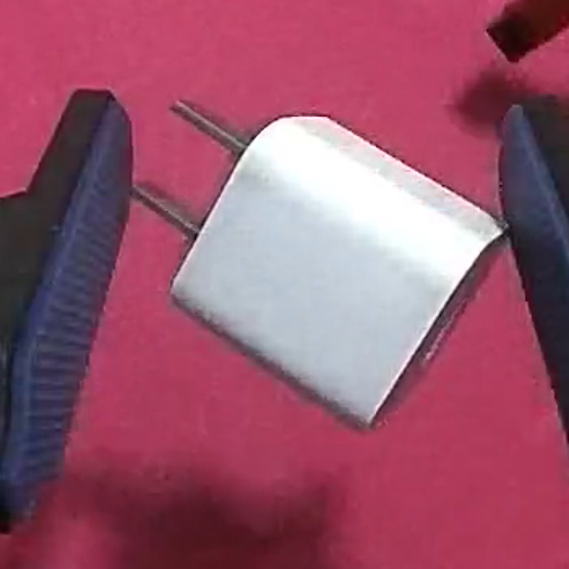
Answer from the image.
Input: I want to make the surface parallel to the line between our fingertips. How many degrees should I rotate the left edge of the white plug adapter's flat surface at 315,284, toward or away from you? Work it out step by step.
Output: Normal (right, down, forward): x=-0.35, y=0.17, z=-0.92
Line between the fingertips: x=1.00, y=0.01, z=-0.01
Result: turn it 20 degrees toward me
